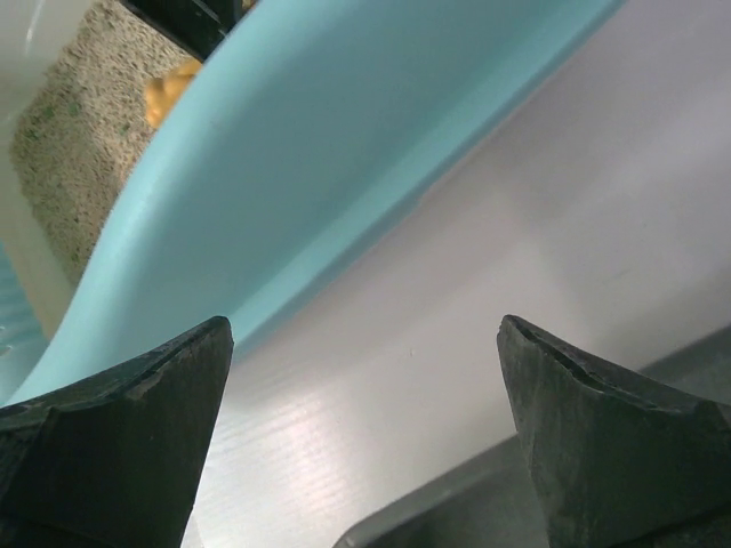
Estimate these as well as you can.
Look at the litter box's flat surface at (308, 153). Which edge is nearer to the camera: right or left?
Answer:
left
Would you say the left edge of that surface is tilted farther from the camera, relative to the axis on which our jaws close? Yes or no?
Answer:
no
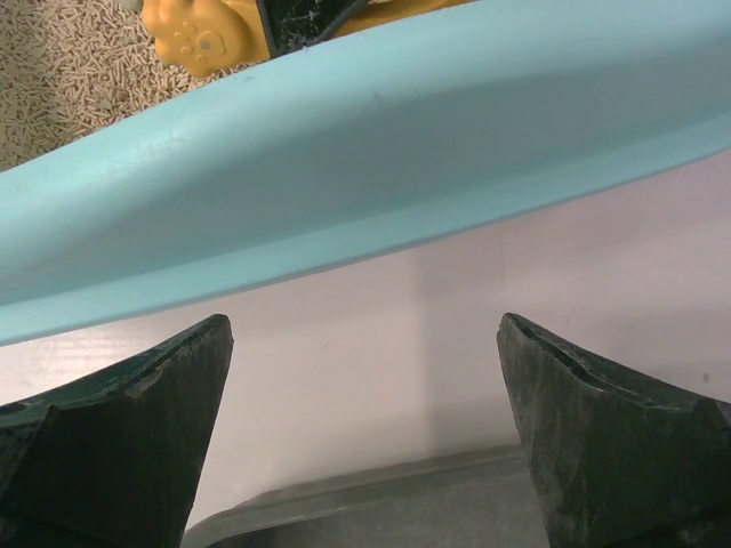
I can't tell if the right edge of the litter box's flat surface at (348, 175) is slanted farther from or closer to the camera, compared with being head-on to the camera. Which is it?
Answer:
farther
